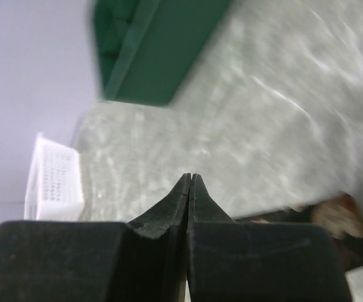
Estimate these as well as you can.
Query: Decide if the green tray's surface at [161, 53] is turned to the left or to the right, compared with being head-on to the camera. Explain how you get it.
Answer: Normal (right, down, forward): [0.36, 0.79, -0.50]
Result: to the right
